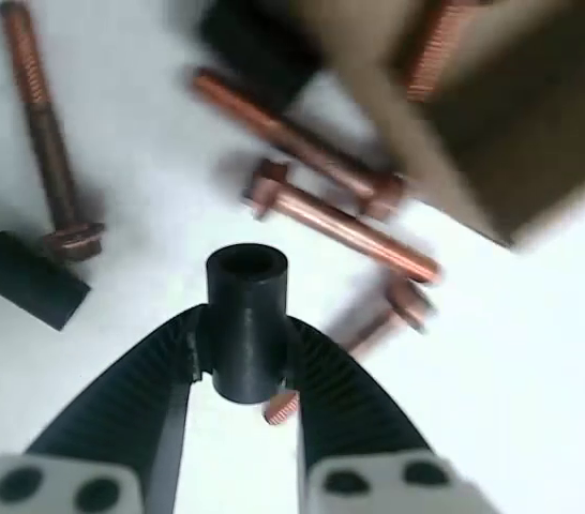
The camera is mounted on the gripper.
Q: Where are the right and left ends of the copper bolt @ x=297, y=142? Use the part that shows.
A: x=398, y=204 and x=193, y=78
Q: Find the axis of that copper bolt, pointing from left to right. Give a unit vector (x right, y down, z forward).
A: (0.85, 0.47, 0.26)
